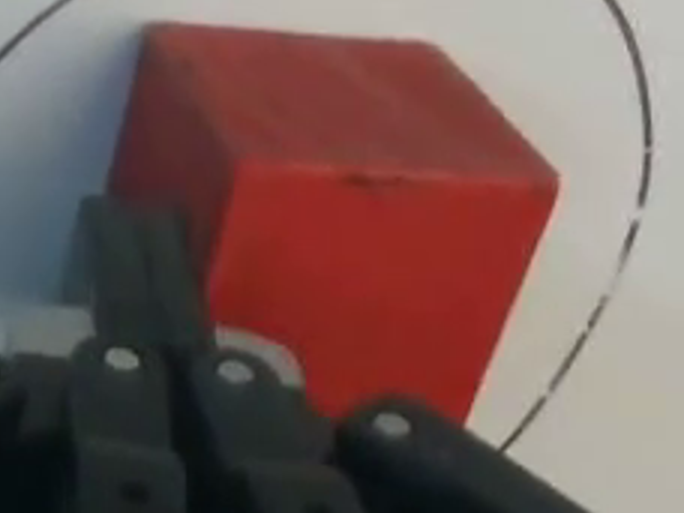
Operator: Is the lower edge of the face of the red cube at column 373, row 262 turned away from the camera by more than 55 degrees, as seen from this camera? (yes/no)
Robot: No.
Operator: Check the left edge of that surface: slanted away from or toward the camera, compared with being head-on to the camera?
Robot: Toward.
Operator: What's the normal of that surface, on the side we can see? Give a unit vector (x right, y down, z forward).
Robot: x=0.34, y=0.47, z=-0.81
